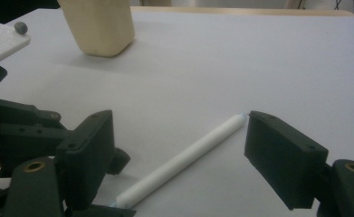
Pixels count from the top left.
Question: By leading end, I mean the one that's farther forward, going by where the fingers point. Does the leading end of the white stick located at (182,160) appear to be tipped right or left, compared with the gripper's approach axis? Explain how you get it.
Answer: Ends: right (246,115); left (115,207)
Axis, left to right (right, down, forward): [0.78, -0.44, 0.45]
Fingers: [-0.08, -0.31, 0.95]
Result: right

